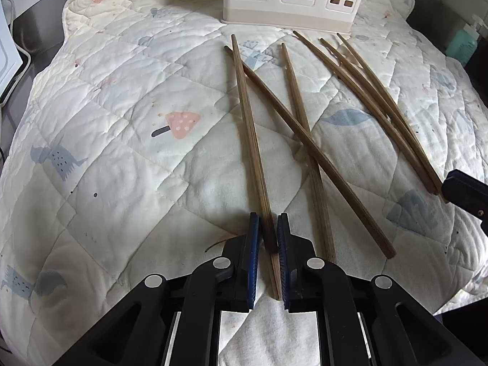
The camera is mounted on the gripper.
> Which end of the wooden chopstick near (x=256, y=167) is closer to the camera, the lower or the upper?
Lower
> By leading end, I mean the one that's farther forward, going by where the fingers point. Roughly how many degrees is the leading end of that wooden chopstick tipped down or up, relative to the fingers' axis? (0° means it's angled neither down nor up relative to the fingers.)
47 degrees up
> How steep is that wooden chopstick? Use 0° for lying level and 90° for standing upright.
2 degrees
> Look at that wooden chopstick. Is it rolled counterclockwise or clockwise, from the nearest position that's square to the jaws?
Counterclockwise
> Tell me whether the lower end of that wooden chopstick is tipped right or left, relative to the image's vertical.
Right
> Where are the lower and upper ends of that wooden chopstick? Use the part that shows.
(x=283, y=299) and (x=233, y=34)
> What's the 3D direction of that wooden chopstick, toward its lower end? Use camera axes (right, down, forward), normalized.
[0.14, 0.91, -0.39]
